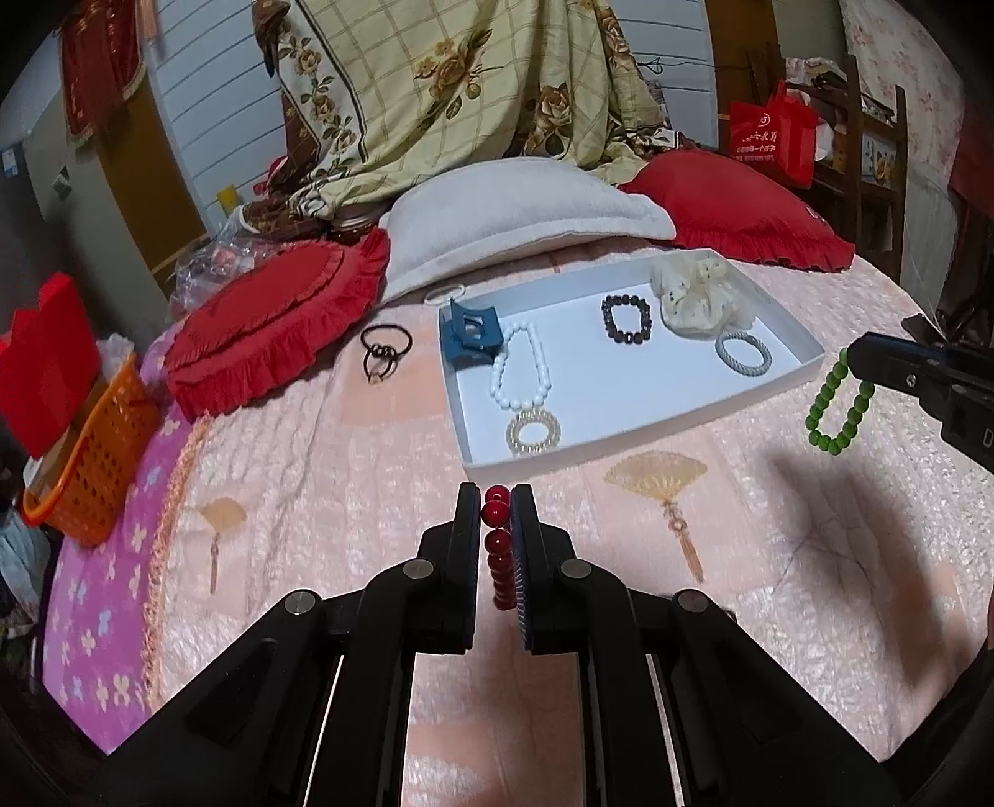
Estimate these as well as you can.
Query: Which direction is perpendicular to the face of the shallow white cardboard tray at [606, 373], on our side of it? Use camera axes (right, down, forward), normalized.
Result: (-0.19, -0.66, -0.73)
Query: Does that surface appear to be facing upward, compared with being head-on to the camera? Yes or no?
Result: yes
